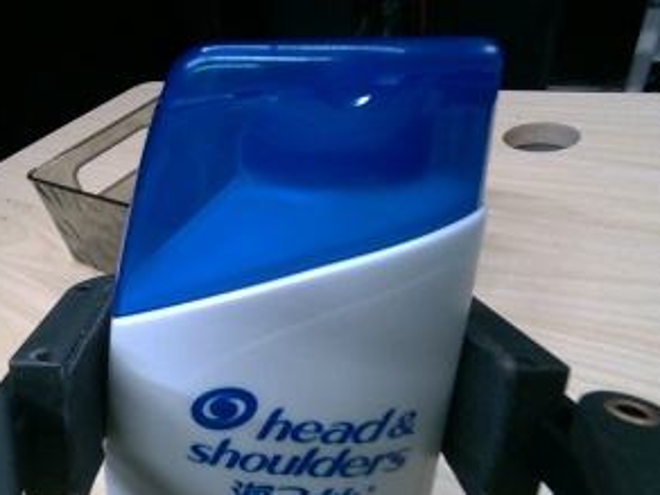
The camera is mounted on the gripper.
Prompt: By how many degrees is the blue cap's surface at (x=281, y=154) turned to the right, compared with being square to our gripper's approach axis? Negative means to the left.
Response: -10

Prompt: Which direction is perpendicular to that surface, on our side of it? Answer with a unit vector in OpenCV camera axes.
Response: (0.05, 0.22, -0.98)

